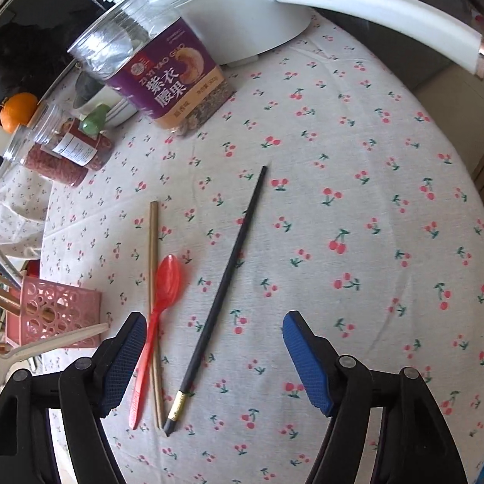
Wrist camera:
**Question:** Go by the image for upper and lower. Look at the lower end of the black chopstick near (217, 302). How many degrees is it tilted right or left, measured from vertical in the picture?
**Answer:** Left by 20 degrees.

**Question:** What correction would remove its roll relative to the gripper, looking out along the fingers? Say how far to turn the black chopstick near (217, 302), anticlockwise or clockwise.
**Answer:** Turn it anticlockwise by 21 degrees.

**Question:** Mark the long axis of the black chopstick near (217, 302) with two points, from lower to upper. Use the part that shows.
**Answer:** (166, 435) and (265, 166)

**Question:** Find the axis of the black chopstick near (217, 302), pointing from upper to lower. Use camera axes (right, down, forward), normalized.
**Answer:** [-0.33, 0.93, -0.16]

